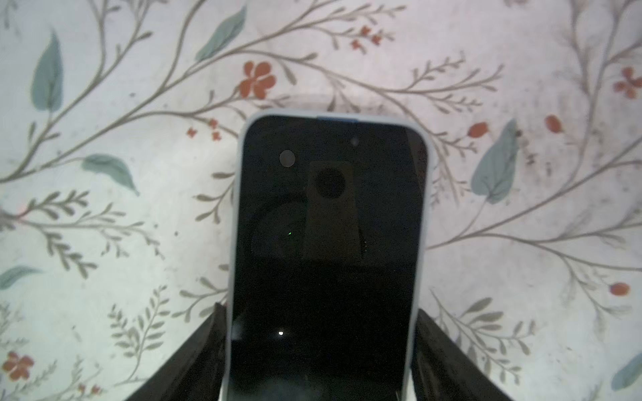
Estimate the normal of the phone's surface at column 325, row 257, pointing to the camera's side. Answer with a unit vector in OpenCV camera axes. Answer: x=-0.01, y=0.05, z=-1.00
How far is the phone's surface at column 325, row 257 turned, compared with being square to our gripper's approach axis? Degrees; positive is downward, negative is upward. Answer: -25
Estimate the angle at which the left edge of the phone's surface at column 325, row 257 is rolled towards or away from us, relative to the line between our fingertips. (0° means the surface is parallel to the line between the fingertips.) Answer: 2 degrees away
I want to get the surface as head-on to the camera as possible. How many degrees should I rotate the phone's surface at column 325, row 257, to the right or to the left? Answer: 0 degrees
